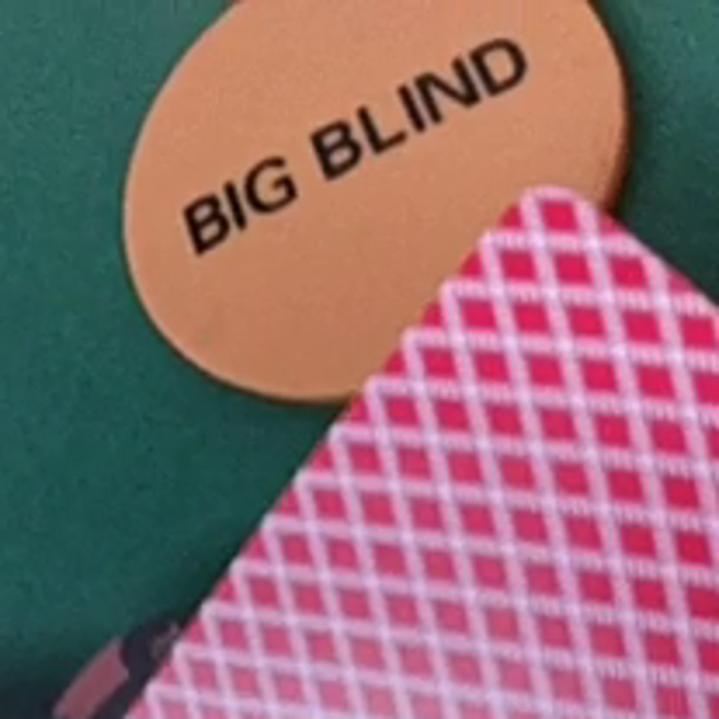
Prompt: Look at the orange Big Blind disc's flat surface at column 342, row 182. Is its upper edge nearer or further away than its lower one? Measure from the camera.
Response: Further away.

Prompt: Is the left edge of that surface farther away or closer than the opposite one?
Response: Farther away.

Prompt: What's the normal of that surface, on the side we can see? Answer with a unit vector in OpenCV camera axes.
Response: x=-0.40, y=-0.32, z=-0.86

